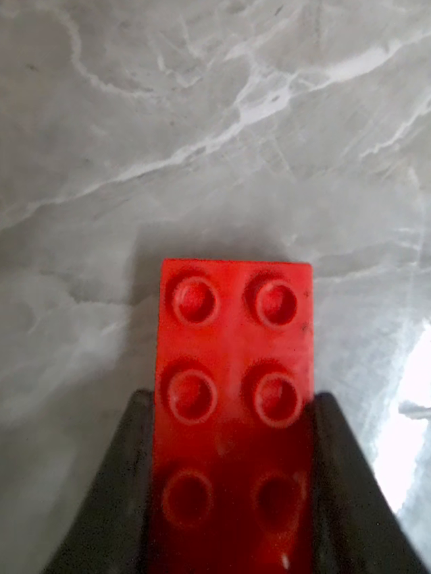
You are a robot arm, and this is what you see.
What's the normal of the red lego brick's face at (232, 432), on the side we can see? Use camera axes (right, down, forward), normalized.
(0.01, -0.06, -1.00)
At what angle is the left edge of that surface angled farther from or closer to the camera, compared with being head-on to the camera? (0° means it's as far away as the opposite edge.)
closer to the camera by 2°
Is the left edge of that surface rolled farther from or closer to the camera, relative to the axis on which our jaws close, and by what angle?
closer to the camera by 2°
